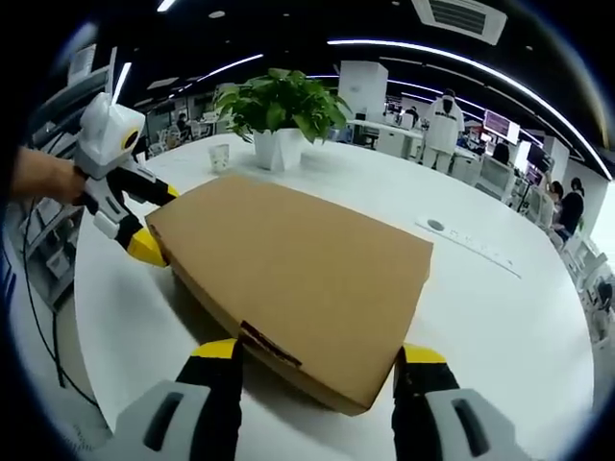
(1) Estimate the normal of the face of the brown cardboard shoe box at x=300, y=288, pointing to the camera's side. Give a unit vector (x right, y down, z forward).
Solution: x=0.01, y=-0.81, z=-0.58
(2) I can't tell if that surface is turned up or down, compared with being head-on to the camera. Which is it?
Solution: up
